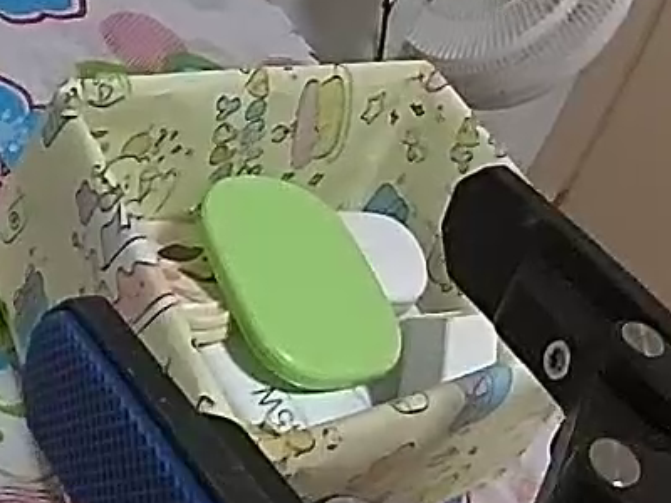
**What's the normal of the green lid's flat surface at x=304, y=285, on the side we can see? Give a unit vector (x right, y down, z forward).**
x=0.54, y=-0.65, z=-0.53

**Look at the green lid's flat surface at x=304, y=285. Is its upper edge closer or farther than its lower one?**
farther

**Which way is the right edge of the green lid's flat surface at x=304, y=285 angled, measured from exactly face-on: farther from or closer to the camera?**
farther from the camera

